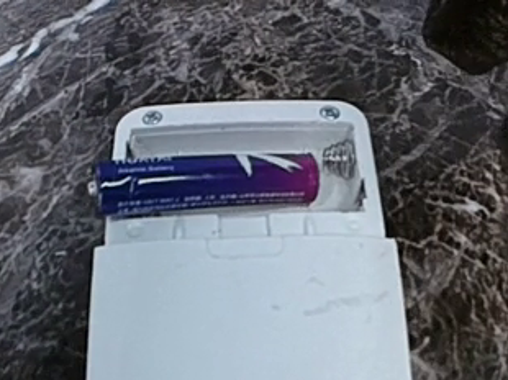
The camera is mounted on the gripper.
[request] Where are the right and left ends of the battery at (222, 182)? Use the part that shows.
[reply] (353, 179) and (91, 192)
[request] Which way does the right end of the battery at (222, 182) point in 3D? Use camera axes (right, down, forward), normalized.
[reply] (0.97, -0.04, 0.24)
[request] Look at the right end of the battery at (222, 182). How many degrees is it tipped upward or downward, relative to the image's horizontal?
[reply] 3 deg up
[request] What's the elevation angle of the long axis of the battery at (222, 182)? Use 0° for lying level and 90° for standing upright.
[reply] 13 deg
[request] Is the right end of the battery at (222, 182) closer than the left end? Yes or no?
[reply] No
